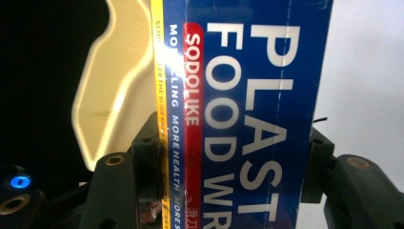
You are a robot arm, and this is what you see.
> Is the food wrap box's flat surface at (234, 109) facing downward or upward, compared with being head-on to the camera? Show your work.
Normal (right, down, forward): x=0.05, y=0.28, z=-0.96
Result: downward
